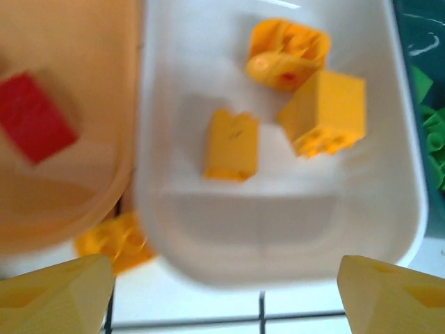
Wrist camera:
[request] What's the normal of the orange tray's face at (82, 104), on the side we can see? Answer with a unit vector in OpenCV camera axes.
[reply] (0.20, -0.23, -0.95)
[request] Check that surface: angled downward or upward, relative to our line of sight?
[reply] upward
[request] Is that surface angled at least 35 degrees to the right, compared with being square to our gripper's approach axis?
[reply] no
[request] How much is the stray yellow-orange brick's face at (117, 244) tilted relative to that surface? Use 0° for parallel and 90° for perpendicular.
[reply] 2 degrees
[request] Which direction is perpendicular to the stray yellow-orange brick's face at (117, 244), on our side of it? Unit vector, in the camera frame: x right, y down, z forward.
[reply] (0.24, -0.22, -0.95)
